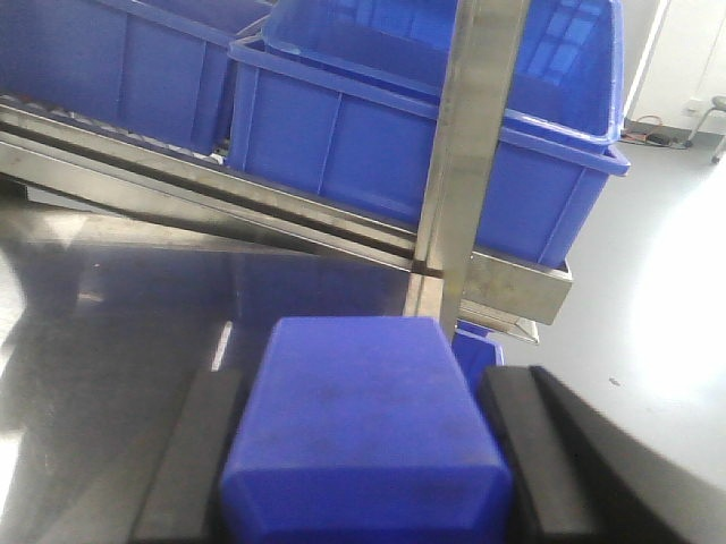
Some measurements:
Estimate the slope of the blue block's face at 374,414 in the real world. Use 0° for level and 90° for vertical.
12°
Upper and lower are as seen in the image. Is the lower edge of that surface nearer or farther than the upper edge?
nearer
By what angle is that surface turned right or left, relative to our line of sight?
0°
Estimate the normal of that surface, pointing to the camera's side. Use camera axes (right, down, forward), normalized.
[-0.01, -0.94, -0.34]
